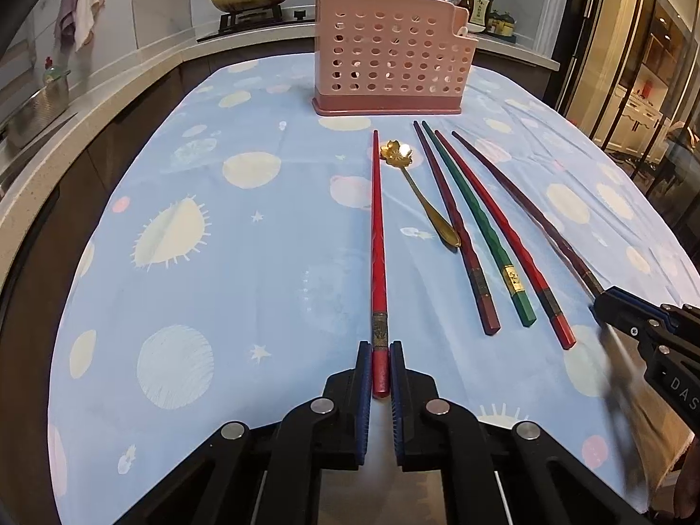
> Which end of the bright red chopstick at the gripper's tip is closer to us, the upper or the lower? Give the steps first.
Ends: upper [375, 130]; lower [381, 398]
Axis, lower to upper (right, down, forward): x=0.04, y=-0.77, z=0.63
Result: lower
